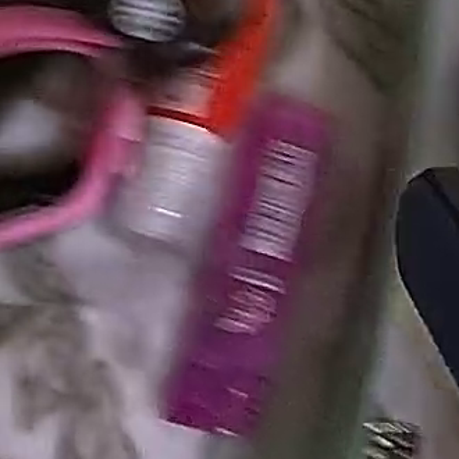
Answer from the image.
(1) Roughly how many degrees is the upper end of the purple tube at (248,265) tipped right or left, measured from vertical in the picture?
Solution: Right by 16°.
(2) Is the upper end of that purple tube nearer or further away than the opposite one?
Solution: Further away.
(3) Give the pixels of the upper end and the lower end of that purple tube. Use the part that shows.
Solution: (294,98) and (196,430)
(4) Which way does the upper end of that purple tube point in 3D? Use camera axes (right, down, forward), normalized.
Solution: x=0.26, y=-0.94, z=0.19
